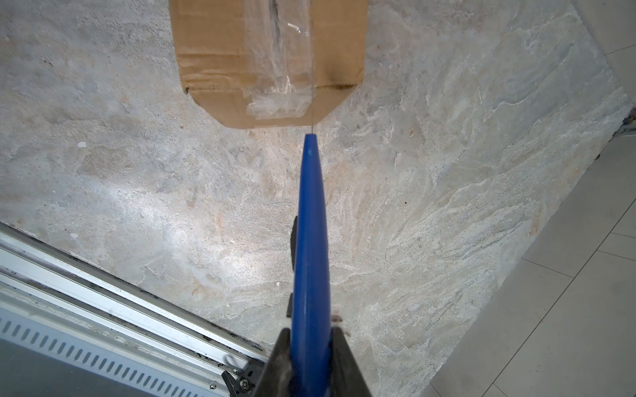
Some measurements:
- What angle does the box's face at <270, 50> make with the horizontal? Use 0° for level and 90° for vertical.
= 1 degree
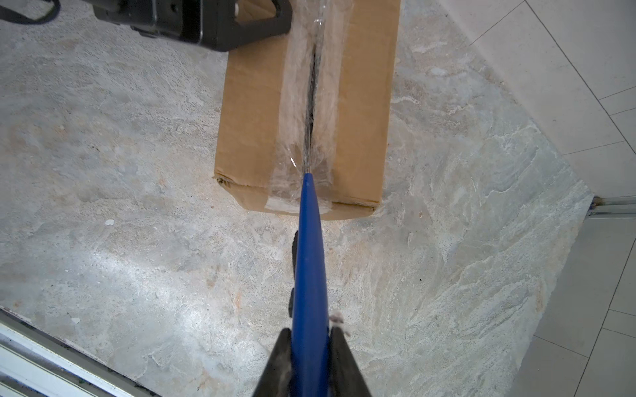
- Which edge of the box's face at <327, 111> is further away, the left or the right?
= right
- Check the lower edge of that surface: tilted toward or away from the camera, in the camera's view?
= toward
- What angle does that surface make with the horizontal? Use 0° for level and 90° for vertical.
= 1 degree
